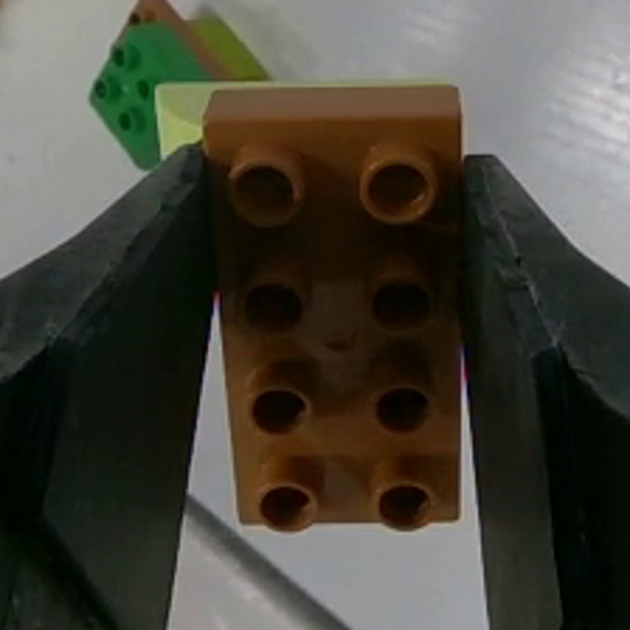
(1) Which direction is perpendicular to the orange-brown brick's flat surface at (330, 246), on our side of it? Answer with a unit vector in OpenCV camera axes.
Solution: (-0.03, 0.54, -0.84)
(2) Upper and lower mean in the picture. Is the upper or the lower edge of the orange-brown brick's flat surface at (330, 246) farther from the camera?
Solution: the lower edge
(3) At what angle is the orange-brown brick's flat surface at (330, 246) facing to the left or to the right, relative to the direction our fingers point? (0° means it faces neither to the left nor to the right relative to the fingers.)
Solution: 2 deg to the right
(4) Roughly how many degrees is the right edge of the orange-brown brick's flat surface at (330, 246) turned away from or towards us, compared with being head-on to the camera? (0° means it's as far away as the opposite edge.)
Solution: 1 deg towards us
